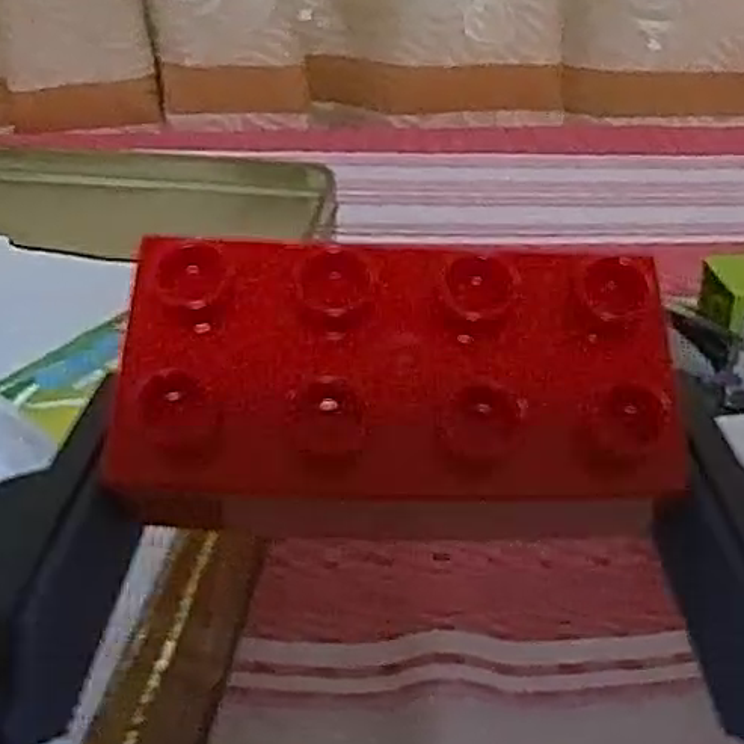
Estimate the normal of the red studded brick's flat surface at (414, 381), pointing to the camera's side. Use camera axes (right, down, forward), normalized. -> (0.08, -0.30, -0.95)
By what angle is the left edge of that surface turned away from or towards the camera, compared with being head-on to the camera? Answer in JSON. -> {"direction": "towards", "degrees": 7}
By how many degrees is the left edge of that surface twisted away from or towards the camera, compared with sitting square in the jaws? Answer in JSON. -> {"direction": "towards", "degrees": 5}
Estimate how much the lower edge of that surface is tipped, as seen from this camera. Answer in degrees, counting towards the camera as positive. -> 17
